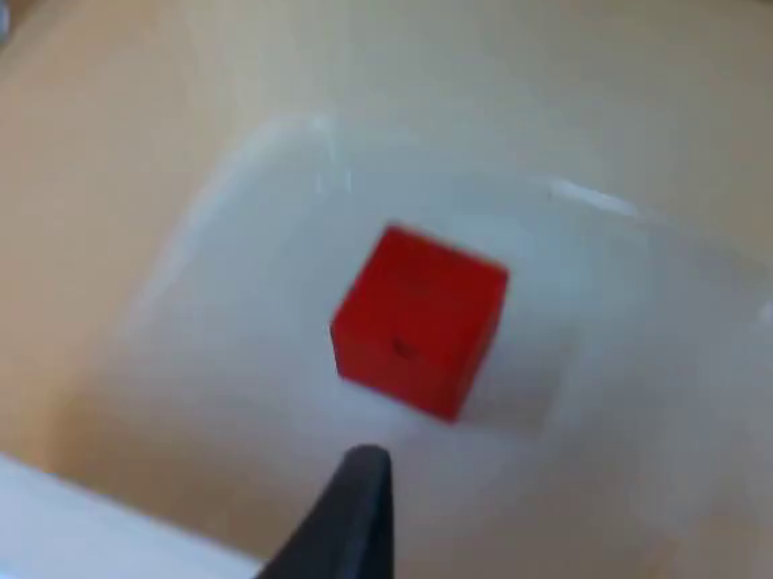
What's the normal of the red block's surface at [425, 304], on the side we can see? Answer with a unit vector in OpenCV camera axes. x=-0.02, y=-0.46, z=-0.89
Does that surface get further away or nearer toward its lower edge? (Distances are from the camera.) Nearer.
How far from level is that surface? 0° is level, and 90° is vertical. 2°.
